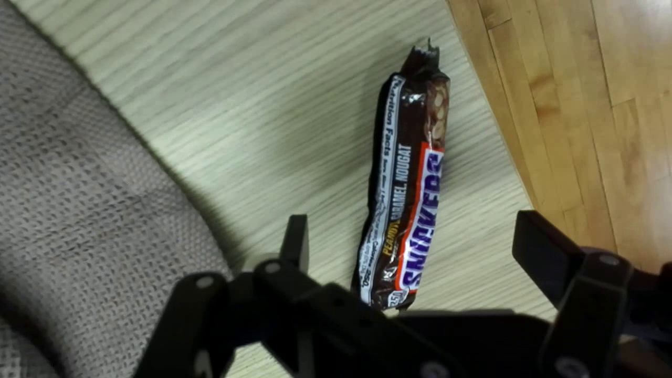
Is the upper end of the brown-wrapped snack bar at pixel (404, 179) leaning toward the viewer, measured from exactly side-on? Yes
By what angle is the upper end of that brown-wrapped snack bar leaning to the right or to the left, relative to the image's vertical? 8° right
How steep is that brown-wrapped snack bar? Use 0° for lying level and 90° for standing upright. 0°
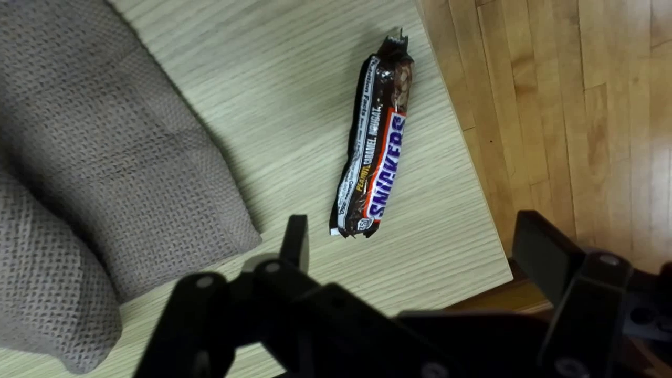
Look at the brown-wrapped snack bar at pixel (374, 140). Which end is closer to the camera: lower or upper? Upper
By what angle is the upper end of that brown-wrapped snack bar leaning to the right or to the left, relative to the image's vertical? 12° right
